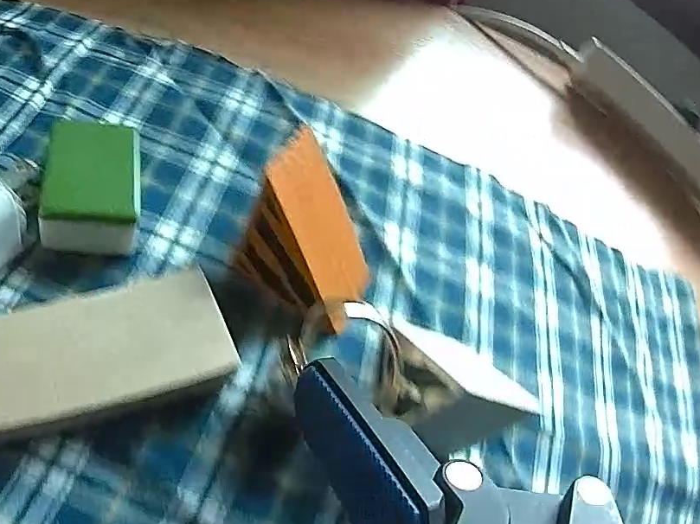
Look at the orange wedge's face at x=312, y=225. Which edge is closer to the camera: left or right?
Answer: left
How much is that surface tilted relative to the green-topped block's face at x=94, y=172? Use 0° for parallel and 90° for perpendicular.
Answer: 43 deg
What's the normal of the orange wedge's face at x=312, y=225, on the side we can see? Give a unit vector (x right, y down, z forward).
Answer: x=0.88, y=-0.01, z=-0.47
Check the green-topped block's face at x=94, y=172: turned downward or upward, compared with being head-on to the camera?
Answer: up
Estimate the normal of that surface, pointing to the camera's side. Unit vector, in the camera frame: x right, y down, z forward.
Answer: x=0.42, y=-0.52, z=-0.75
